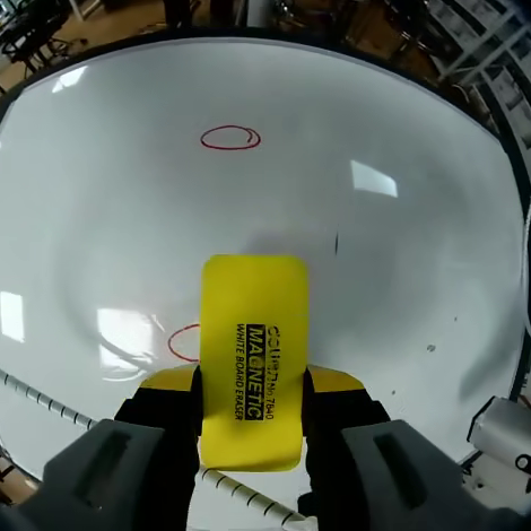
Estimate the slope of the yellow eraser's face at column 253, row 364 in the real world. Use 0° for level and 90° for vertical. 10 deg
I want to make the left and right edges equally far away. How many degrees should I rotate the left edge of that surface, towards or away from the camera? turn it 3 deg away from the camera
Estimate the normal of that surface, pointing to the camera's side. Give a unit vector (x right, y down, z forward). x=0.09, y=-0.23, z=-0.97
